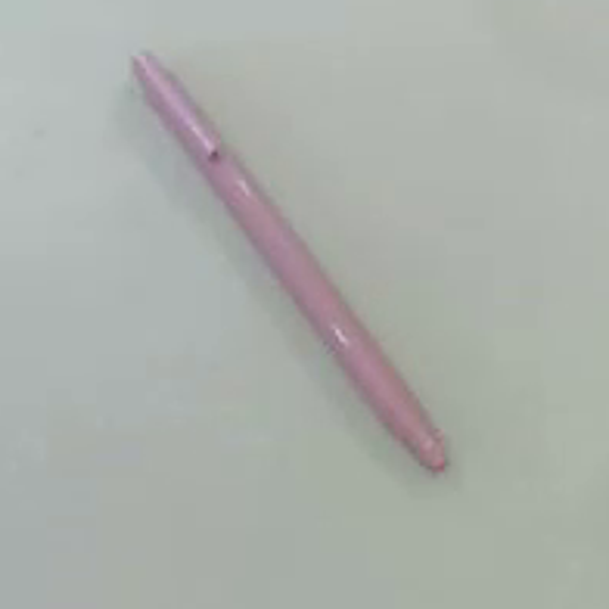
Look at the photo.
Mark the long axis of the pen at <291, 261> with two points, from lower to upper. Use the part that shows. <441, 469> and <135, 57>
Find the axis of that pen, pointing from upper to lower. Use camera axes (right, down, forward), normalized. x=0.53, y=0.74, z=-0.42
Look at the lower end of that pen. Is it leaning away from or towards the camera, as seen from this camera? towards
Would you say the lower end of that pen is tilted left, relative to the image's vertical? no
